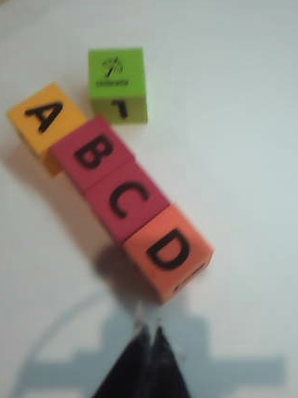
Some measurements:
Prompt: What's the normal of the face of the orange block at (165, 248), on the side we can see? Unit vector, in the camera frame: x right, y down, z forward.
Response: (-0.04, -0.33, -0.94)

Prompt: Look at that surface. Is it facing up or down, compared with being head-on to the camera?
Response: up

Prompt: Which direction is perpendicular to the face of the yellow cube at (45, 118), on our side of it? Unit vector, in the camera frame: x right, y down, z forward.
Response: (-0.04, -0.34, -0.94)

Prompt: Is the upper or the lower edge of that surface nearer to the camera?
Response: the lower edge

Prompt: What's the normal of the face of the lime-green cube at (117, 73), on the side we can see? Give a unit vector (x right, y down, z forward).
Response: (-0.04, -0.32, -0.95)

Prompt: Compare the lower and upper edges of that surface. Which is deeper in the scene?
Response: the upper edge

